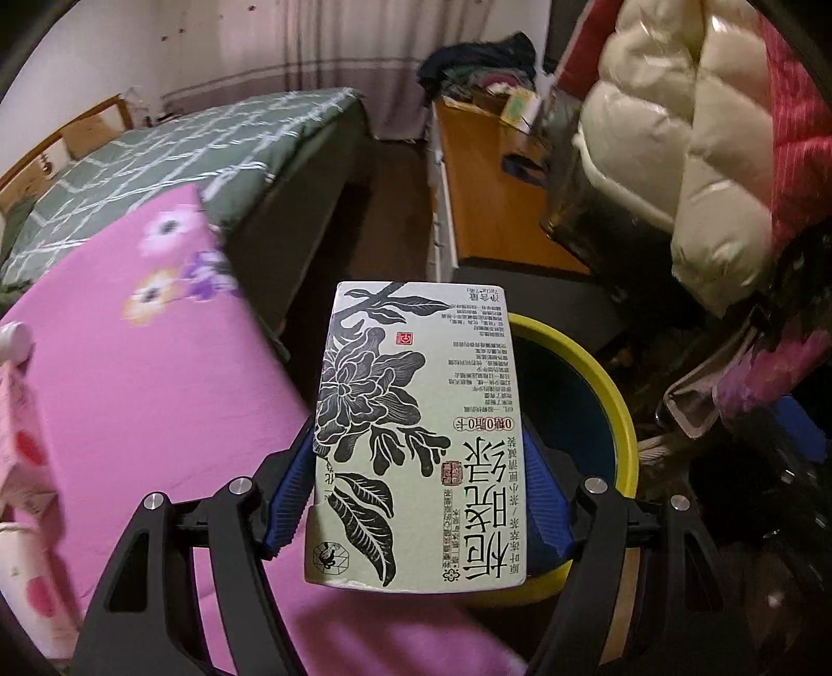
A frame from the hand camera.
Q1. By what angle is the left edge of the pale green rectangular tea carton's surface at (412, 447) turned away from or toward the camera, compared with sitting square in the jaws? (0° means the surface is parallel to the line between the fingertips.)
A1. 1 degree away.

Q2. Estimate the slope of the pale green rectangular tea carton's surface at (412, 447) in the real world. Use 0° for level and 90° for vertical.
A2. 6 degrees.

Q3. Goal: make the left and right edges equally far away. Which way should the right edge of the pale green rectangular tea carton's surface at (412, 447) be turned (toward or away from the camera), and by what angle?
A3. 0 degrees.

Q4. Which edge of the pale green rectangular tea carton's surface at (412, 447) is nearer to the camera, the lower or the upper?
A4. Lower.

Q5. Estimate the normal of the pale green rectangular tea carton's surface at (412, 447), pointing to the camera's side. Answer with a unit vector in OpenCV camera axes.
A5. (0.01, -0.55, -0.84)

